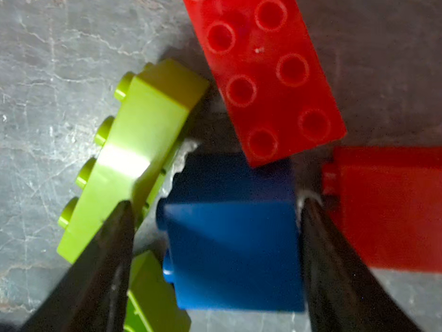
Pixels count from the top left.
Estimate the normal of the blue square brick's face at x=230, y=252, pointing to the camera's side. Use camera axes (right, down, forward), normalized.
[-0.12, 0.44, -0.89]
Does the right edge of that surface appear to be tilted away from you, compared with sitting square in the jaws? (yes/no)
no
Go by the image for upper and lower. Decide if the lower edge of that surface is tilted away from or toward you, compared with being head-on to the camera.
away from me
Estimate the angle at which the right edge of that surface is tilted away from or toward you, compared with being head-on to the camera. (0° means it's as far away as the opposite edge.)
7 degrees toward me
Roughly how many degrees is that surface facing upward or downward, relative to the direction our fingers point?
21 degrees upward
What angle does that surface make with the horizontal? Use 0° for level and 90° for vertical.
3 degrees
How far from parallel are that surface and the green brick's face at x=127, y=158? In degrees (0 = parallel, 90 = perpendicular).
2 degrees
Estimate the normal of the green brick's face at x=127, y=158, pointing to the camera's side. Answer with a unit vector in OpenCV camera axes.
[-0.15, 0.46, -0.88]
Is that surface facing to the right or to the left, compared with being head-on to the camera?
to the left
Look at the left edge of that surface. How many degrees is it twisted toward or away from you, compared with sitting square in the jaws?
11 degrees away from me
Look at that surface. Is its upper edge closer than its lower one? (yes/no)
yes
